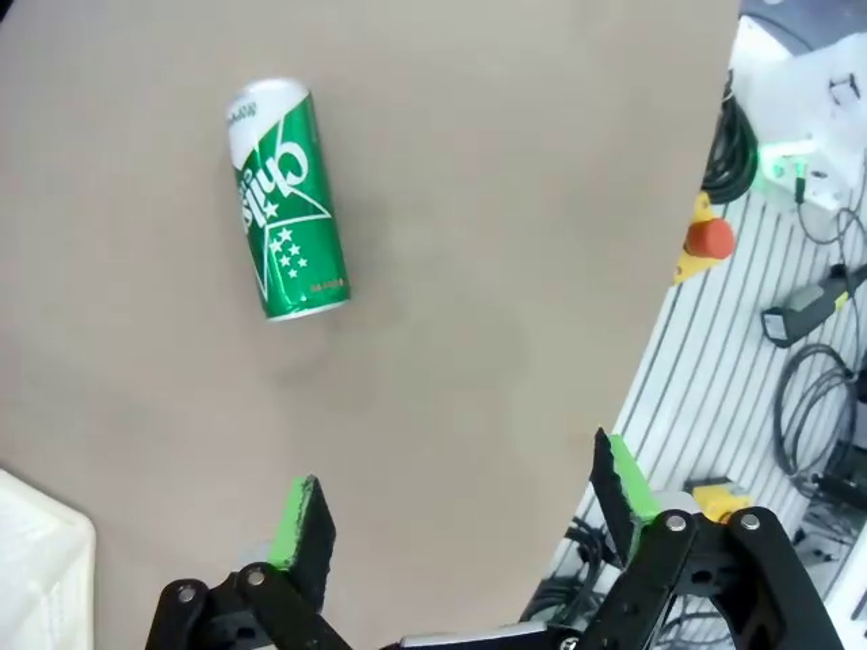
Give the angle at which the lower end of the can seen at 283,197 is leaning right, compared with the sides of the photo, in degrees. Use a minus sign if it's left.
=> 12
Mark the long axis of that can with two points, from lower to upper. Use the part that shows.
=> 310,314 and 261,80
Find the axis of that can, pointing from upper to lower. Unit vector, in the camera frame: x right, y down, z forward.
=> [0.21, 0.97, 0.15]
